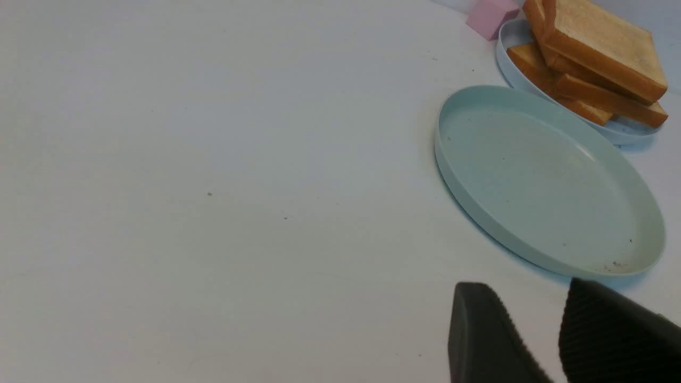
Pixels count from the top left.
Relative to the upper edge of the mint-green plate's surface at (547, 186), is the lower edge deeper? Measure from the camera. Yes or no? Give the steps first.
Normal (right, down, forward): (0.31, -0.64, -0.70)
Result: no
